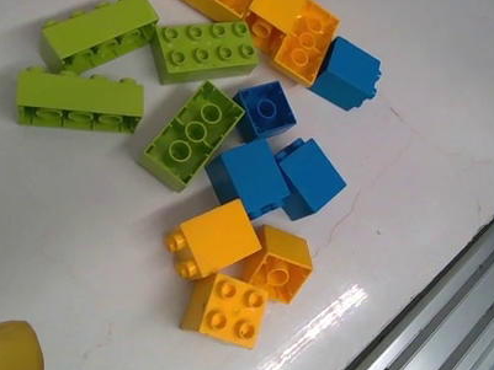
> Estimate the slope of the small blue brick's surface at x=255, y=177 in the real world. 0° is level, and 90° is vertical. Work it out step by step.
Normal (right, down, forward): [0.35, -0.23, -0.91]
Up: [0.37, -0.22, -0.90]
Result: 2°
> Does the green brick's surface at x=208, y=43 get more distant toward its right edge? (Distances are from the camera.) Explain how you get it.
Normal (right, down, forward): [0.35, -0.26, -0.90]
Result: yep
